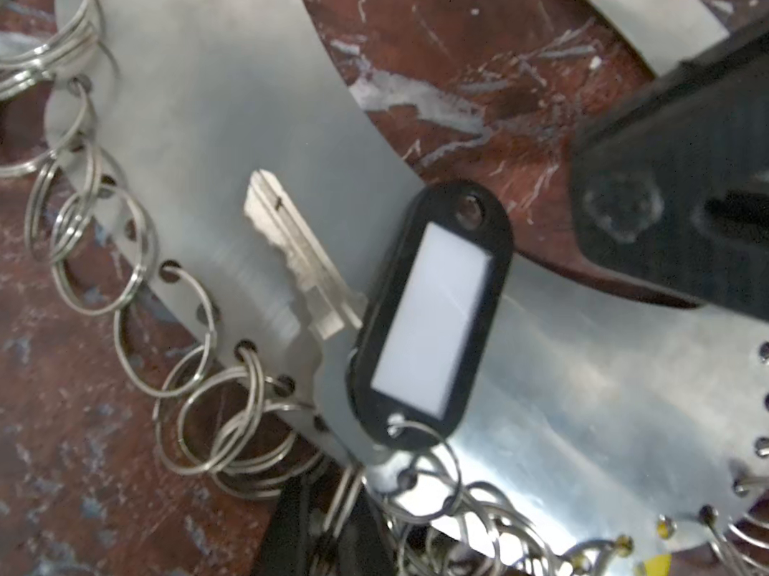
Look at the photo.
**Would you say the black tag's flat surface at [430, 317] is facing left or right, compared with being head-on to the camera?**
right

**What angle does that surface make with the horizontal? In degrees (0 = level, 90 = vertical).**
5°

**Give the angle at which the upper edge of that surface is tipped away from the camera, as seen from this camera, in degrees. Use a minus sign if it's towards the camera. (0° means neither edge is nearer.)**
-4

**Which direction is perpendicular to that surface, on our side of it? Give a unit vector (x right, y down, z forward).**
[0.27, 0.02, -0.96]

